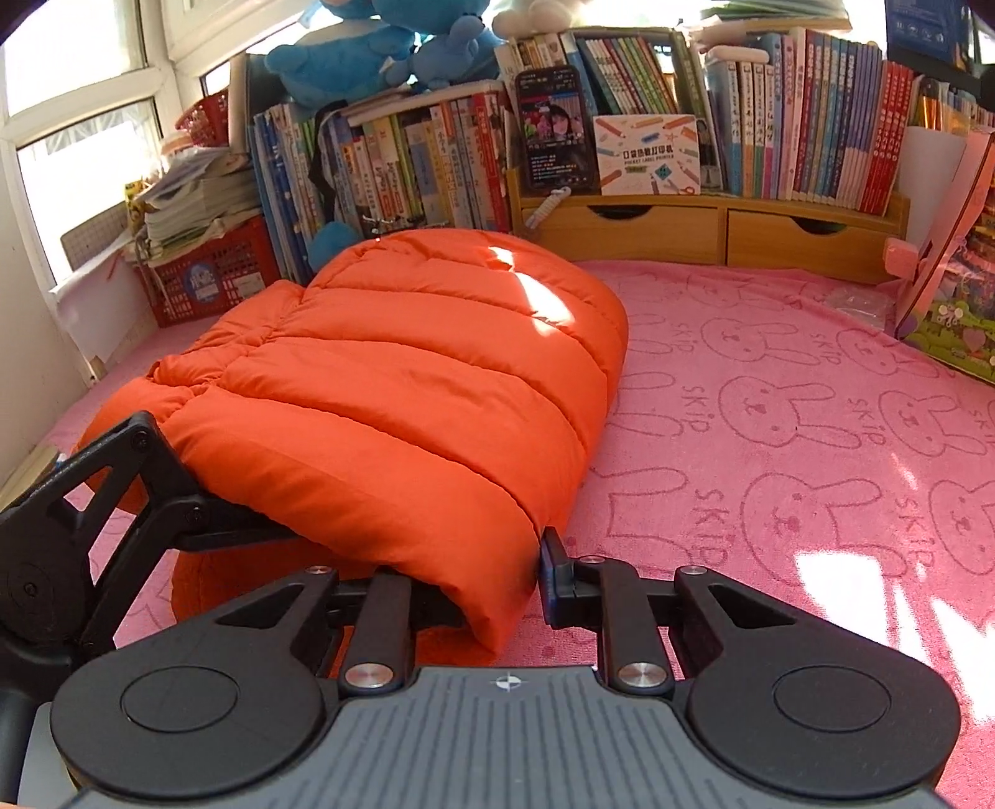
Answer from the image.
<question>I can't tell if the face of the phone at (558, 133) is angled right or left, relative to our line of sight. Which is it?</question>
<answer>left</answer>
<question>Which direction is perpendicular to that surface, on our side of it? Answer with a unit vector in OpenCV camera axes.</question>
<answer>[-0.31, 0.30, -0.90]</answer>
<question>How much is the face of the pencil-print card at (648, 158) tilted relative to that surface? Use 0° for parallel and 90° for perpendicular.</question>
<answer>18°</answer>
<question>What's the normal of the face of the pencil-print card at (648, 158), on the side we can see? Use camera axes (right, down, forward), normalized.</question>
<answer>[-0.21, 0.58, -0.79]</answer>
